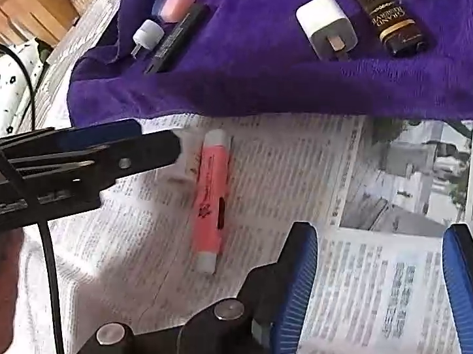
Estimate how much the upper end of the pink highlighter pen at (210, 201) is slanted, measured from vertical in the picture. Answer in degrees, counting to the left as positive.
-5
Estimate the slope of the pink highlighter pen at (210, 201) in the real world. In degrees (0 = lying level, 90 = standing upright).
3 deg
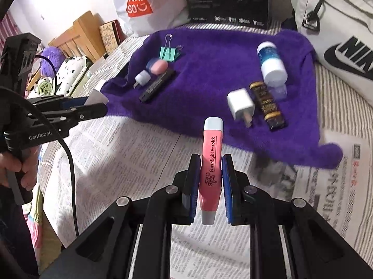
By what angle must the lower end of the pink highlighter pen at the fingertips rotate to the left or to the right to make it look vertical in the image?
turn it 4 deg right
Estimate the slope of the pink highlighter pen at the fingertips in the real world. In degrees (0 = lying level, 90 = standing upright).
7 deg
